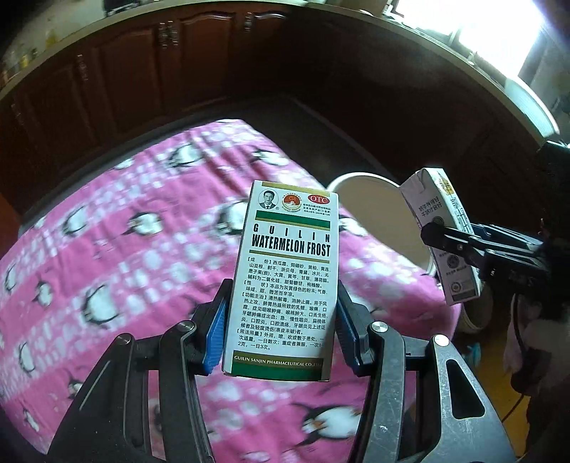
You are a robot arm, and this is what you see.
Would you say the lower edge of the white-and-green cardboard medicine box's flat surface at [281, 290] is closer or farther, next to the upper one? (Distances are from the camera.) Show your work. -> Normal (right, down, forward): x=0.12, y=-0.40, z=-0.91
Result: Closer.
